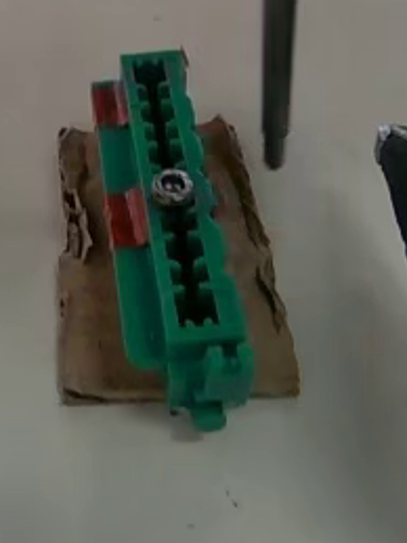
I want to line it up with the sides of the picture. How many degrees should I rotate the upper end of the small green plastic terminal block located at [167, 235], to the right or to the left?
turn it right by 12°
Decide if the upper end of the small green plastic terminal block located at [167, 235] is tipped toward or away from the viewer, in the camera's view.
away
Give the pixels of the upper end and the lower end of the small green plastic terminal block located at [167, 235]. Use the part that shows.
[128, 54] and [207, 430]
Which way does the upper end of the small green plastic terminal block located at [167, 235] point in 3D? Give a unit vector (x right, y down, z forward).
[-0.19, -0.86, 0.46]
